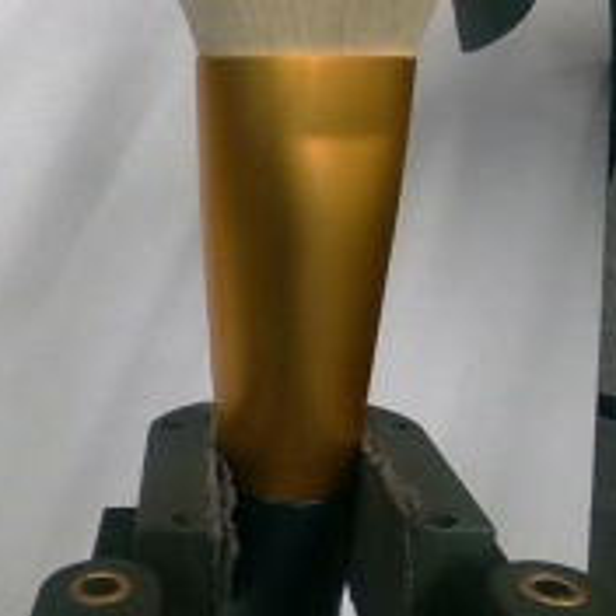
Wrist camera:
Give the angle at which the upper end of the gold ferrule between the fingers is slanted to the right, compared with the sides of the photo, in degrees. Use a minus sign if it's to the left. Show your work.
Ends: upper <302, 57>; lower <286, 499>
Result: 2
